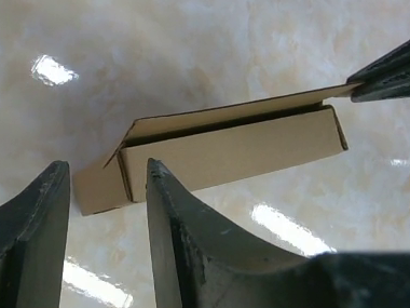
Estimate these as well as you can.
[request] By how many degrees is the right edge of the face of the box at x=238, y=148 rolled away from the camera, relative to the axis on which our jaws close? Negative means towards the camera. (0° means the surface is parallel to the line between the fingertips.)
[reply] 21
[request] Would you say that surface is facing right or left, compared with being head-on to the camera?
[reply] Right
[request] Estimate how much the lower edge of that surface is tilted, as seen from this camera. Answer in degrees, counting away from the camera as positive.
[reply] -2
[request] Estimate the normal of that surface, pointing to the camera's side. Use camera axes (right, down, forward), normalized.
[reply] [0.54, -0.02, -0.84]
